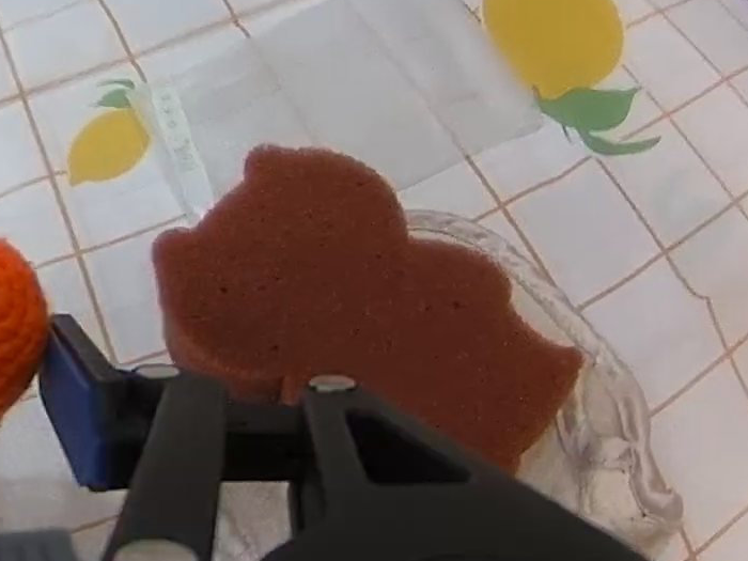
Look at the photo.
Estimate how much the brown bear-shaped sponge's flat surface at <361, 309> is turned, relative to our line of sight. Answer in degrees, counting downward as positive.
-28
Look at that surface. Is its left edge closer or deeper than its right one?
closer
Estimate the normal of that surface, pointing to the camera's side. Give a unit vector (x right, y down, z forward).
(0.15, -0.50, -0.86)
